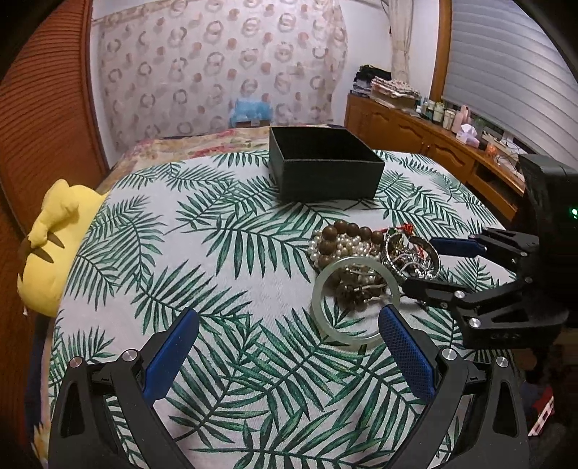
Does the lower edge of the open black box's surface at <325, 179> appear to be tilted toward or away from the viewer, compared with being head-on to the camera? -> Away
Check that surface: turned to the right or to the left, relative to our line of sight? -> Right
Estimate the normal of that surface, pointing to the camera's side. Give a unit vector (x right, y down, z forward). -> x=0.18, y=0.71, z=-0.68
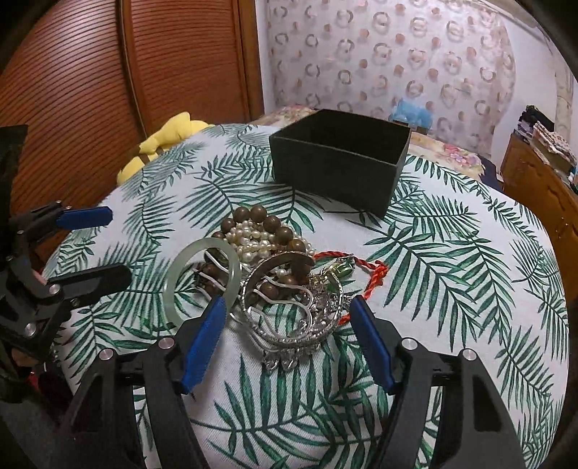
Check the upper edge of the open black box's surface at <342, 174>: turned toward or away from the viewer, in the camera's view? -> Toward
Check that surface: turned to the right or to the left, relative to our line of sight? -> Left
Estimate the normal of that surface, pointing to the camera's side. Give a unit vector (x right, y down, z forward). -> x=-0.53, y=0.65, z=-0.54
